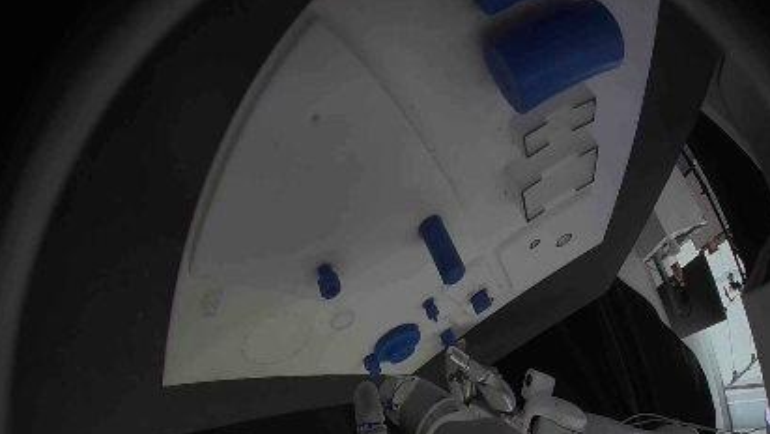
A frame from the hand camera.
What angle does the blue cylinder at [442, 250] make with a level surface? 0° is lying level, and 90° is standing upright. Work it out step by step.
Ends: upper [427, 219]; lower [457, 281]
Axis, lower to upper (right, down, forward): [-0.37, -0.67, 0.64]
Up: [0.36, 0.67, -0.64]
Result: 89 degrees.
